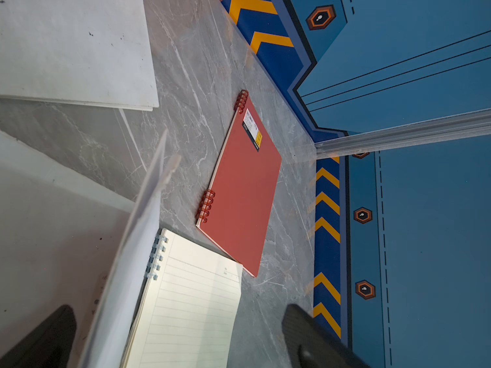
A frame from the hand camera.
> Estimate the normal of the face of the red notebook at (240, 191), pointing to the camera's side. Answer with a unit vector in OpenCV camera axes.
[0.87, -0.06, -0.49]
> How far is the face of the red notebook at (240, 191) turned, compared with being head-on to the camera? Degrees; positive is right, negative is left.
59
